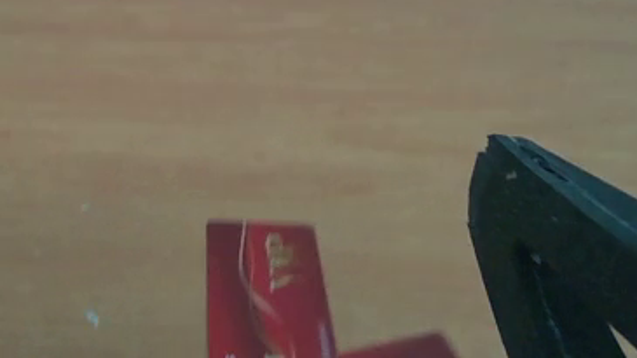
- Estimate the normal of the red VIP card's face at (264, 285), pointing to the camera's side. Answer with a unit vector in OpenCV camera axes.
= (0.14, -0.69, -0.71)
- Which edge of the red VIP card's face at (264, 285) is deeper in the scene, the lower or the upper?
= upper
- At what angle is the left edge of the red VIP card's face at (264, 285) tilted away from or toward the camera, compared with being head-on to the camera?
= toward by 7 degrees
